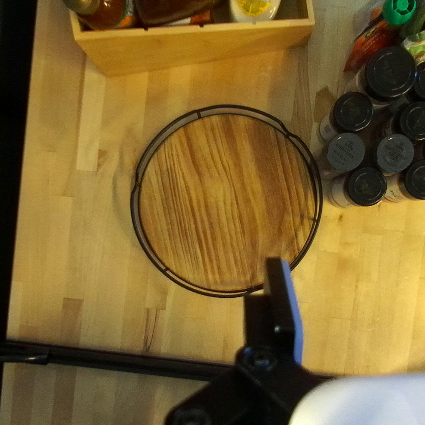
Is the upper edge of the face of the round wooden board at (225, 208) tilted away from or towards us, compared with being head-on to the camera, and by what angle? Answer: 1° away.
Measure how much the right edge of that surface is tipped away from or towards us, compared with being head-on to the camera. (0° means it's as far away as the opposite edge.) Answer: 1° towards.
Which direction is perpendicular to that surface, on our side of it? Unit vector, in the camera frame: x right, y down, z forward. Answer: x=-0.05, y=-0.01, z=-1.00
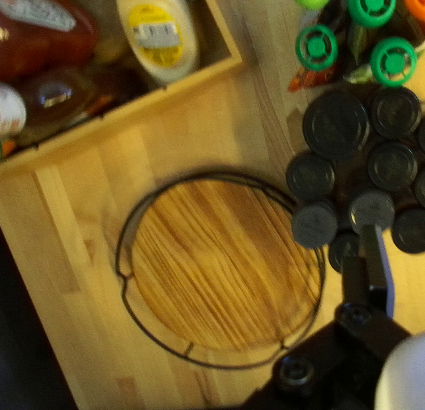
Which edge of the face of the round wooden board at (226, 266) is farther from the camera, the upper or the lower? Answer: Lower.
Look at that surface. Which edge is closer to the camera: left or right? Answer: Right.
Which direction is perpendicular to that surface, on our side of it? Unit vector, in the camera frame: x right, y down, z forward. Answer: x=-0.31, y=0.28, z=-0.91
